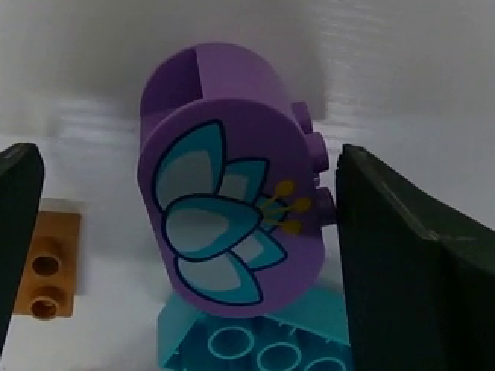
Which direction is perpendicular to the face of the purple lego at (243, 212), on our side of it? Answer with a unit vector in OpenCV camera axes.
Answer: x=0.11, y=0.55, z=-0.83
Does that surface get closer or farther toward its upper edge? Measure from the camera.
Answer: closer
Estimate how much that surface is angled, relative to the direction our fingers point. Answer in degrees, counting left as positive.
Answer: -3
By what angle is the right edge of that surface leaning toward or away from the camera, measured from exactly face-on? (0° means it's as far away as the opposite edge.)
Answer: 7 degrees away
